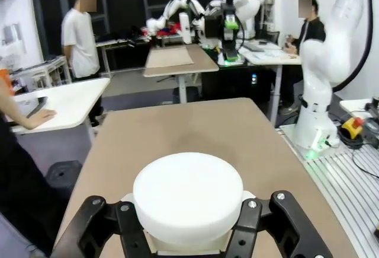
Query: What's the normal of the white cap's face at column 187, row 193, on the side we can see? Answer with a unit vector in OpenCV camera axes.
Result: (-0.05, -0.84, -0.55)
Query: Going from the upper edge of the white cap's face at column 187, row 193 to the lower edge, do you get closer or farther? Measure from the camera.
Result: closer
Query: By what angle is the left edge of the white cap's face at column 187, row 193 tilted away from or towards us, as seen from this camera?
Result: away from us by 4 deg
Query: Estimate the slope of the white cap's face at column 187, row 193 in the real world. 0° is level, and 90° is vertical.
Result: 2 deg
